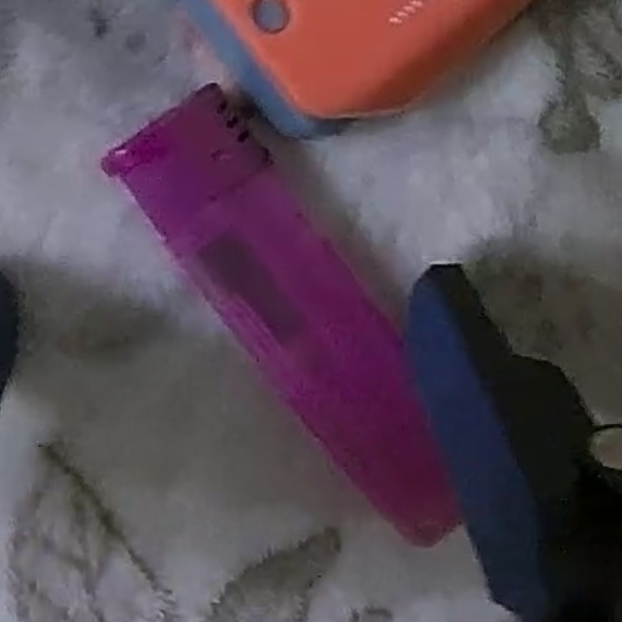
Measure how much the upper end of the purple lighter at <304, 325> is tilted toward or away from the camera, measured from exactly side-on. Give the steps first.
Ends: upper <161, 115>; lower <450, 530>
Axis, lower to upper (right, down, forward): (-0.54, -0.79, -0.28)
Result: Toward by 18°.
